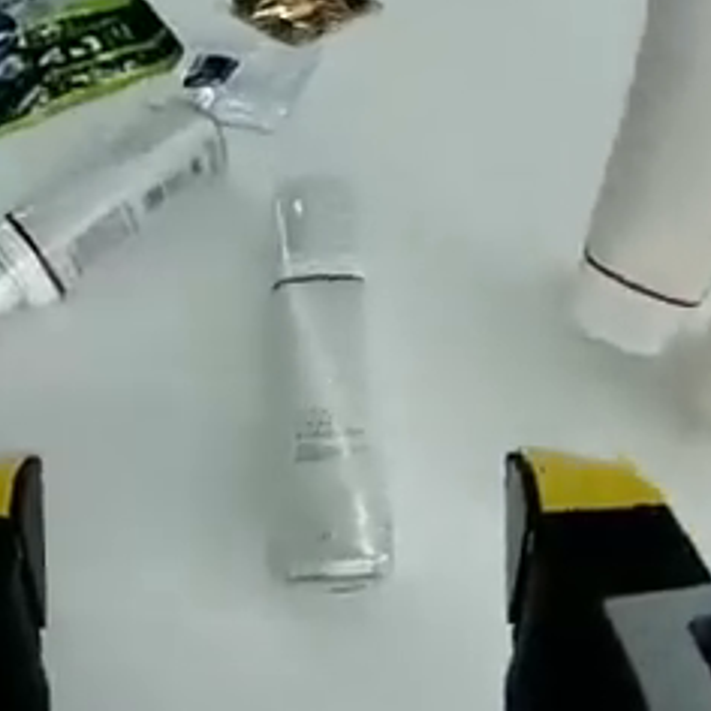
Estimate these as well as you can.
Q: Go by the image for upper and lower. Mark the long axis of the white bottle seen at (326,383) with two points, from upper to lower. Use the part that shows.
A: (313,176) and (335,587)
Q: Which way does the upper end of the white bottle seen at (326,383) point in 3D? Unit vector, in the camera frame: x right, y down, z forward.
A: (-0.08, -0.88, 0.48)
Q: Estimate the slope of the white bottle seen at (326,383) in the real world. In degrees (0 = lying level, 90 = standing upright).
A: 0°
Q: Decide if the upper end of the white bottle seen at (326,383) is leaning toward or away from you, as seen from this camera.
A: away
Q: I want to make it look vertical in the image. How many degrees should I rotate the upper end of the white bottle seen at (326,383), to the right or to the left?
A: turn it 3° right
